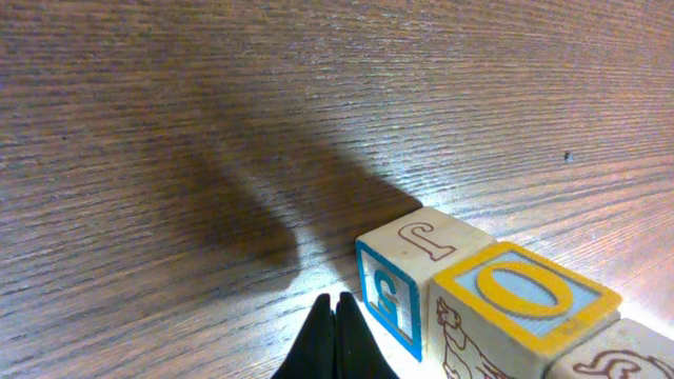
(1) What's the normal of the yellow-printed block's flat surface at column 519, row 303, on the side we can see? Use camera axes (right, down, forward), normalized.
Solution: [-0.10, -0.90, -0.41]
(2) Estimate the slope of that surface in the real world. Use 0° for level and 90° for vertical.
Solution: 88°
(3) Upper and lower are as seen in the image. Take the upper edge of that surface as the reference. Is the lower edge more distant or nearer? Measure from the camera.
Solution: nearer
